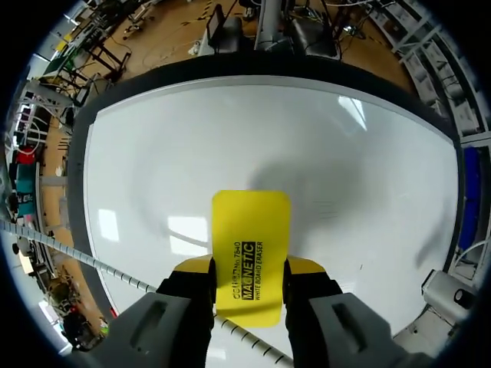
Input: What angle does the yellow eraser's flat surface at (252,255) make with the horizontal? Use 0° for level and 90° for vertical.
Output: 7 degrees
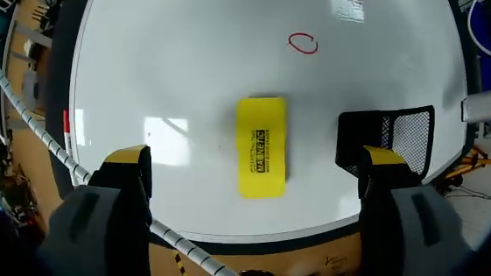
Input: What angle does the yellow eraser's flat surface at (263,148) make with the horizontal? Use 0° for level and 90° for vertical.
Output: 1 degree
